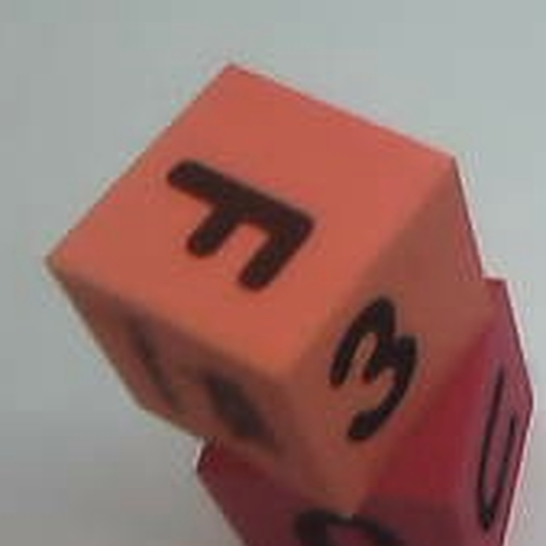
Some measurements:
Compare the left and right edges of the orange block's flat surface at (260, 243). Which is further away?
Left

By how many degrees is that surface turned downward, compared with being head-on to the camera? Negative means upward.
-36

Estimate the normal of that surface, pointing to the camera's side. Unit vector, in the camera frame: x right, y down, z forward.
x=-0.25, y=-0.55, z=-0.79

